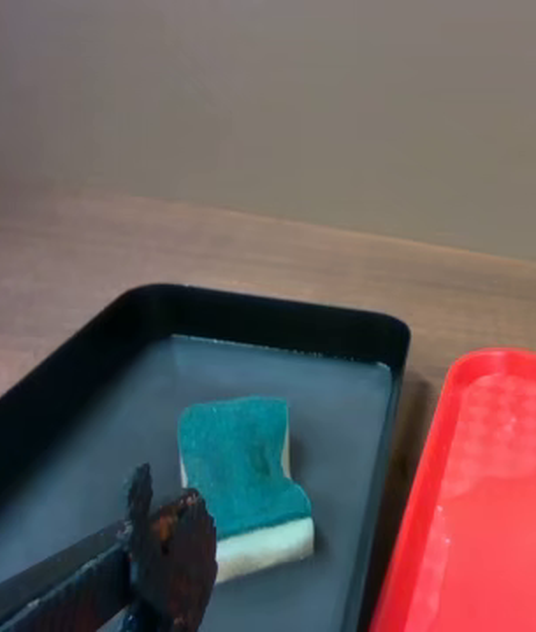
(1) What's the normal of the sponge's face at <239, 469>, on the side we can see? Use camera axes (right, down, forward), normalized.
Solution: (-0.05, -0.85, -0.53)
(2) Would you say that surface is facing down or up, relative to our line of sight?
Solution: Up.
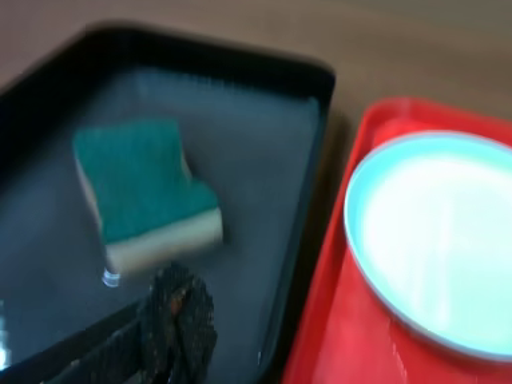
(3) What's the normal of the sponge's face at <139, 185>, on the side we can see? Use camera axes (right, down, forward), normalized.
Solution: (-0.04, -0.66, -0.75)
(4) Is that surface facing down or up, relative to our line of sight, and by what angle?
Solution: 44° up.
